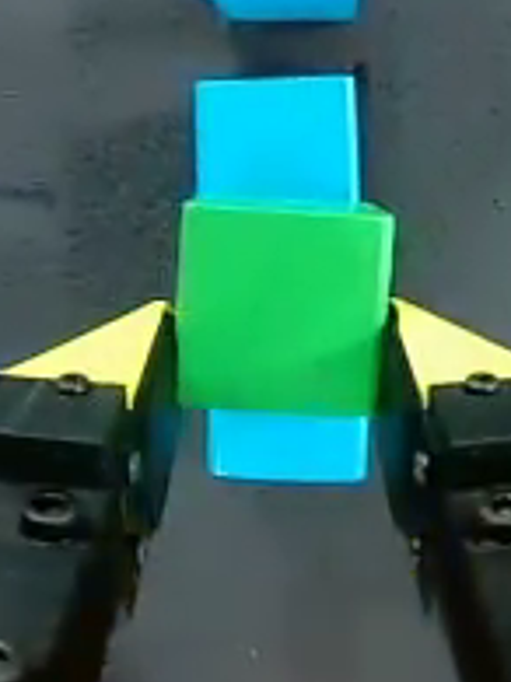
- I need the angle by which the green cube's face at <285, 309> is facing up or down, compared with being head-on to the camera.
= down by 12°
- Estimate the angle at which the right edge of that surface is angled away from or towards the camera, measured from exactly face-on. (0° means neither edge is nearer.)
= towards the camera by 1°
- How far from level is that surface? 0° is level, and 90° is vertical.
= 2°
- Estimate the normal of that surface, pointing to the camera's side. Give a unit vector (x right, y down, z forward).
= (-0.05, 0.24, -0.97)
